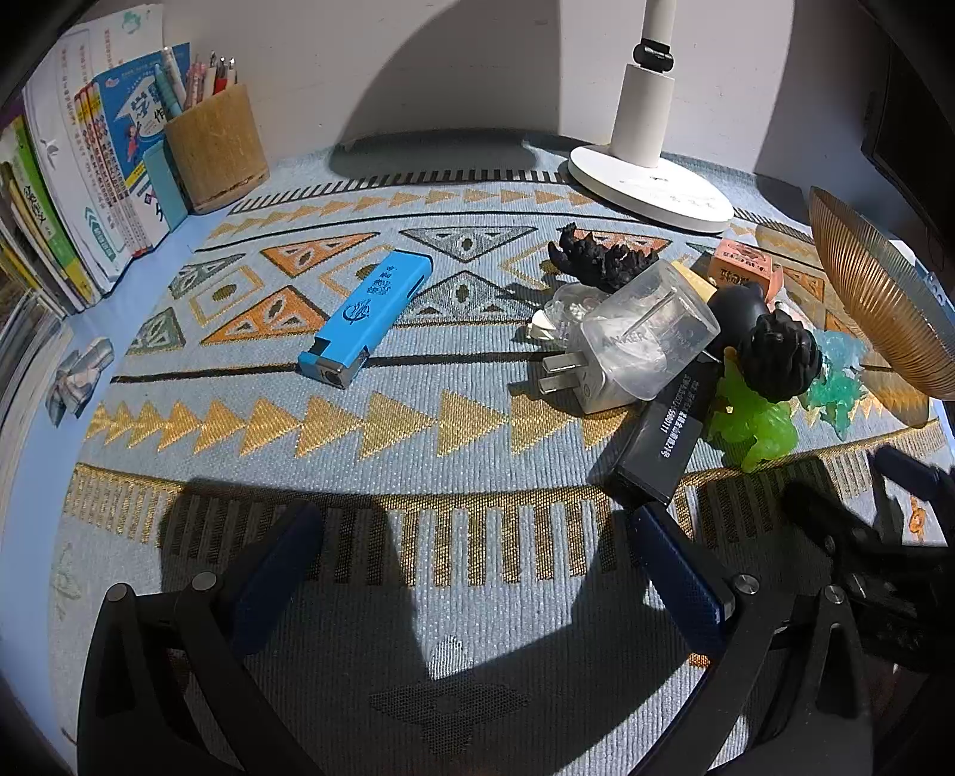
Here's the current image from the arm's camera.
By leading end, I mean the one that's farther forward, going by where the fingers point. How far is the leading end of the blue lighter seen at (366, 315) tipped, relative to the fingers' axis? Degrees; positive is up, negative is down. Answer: 42
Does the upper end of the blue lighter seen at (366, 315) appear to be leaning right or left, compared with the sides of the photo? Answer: right
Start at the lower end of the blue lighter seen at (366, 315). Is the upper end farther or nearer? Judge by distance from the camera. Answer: farther
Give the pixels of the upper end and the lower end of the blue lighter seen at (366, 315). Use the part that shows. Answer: (421, 249) and (315, 384)
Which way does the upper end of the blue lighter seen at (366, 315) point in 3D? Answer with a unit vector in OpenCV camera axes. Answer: [0.35, -0.76, 0.54]
